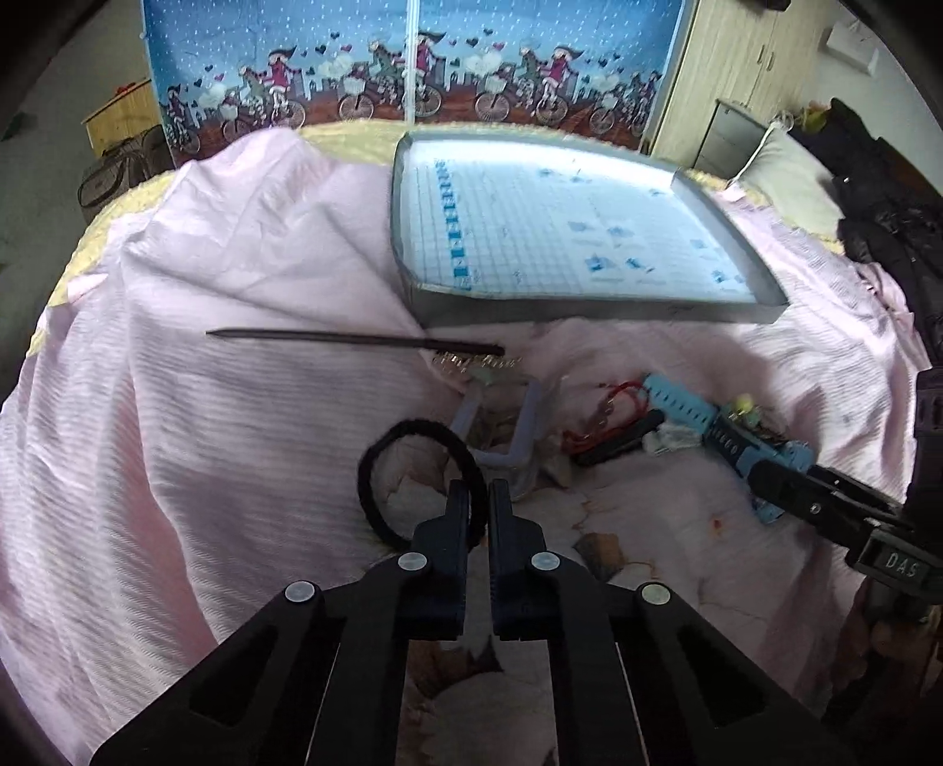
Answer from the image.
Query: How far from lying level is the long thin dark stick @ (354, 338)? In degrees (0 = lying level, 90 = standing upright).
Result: 7 degrees
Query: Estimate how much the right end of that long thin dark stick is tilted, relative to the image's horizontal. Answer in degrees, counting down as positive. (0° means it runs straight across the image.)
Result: 4
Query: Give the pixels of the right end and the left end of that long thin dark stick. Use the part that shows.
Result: (505, 351) and (206, 332)
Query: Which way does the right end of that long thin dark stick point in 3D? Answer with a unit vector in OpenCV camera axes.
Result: (0.97, 0.07, 0.22)
